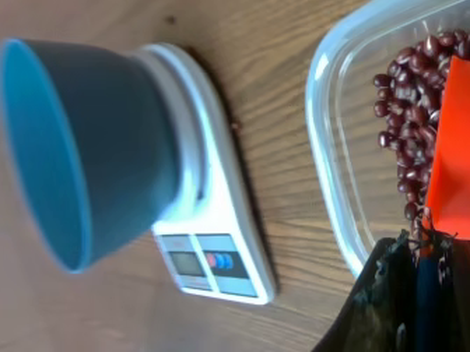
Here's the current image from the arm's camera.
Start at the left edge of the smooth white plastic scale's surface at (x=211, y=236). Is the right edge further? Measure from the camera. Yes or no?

no

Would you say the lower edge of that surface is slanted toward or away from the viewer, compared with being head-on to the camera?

away

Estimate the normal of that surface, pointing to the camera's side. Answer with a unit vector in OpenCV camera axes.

[-0.81, 0.35, -0.46]

